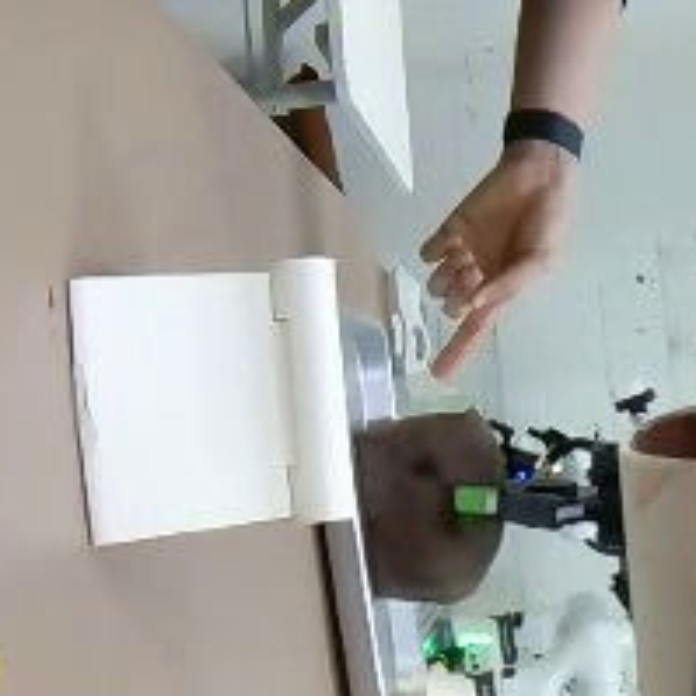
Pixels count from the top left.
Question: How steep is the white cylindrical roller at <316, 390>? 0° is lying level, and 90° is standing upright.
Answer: 0°

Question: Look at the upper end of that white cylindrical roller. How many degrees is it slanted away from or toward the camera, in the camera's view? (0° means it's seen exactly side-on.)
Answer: 3° away

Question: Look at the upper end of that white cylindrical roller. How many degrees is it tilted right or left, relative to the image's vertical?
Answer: 6° left

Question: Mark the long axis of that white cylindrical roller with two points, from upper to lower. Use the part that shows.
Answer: <303, 258> and <332, 521>

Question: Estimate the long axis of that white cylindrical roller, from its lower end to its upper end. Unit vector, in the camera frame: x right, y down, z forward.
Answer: (-0.11, -0.99, 0.07)

